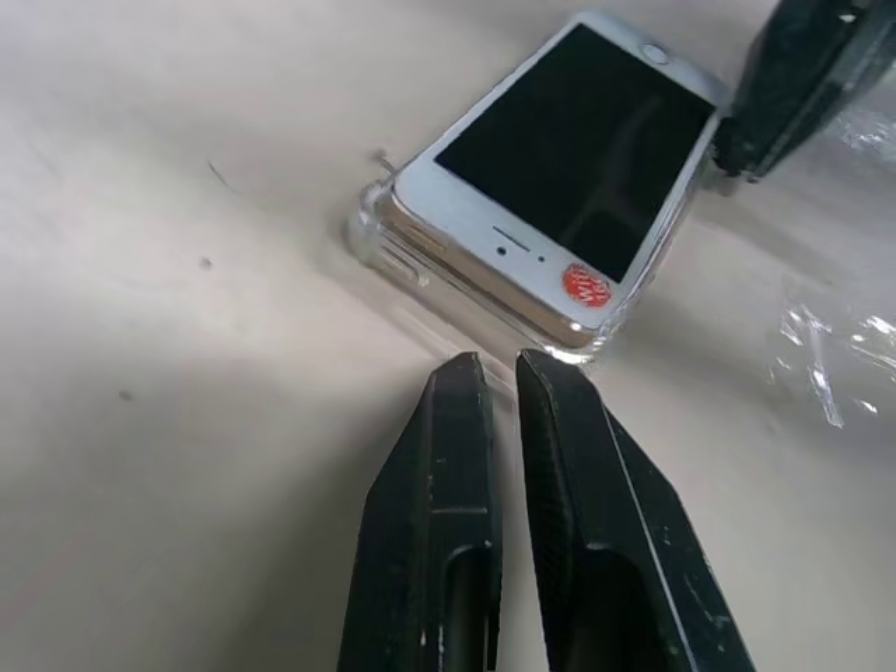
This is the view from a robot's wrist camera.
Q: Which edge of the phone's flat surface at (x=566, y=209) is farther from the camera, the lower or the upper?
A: Upper
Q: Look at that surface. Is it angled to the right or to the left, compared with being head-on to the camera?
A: Right
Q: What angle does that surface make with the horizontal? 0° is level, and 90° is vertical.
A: 2°
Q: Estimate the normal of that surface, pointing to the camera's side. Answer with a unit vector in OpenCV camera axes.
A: [0.26, -0.52, -0.82]
